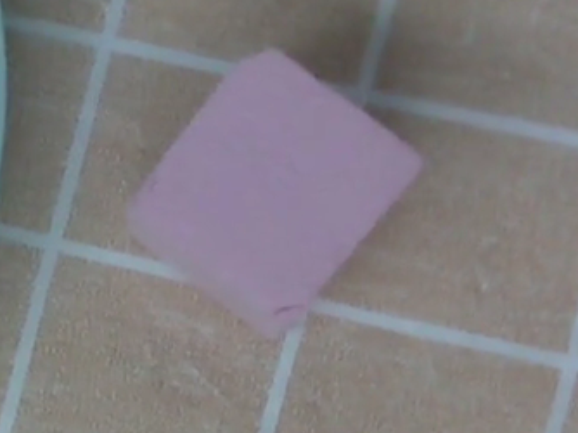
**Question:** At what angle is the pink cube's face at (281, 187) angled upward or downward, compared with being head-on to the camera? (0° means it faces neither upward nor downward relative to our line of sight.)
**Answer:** Upward by 9°

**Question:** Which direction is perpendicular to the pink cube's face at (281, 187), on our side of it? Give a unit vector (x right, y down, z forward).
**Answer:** (0.05, -0.14, -0.99)

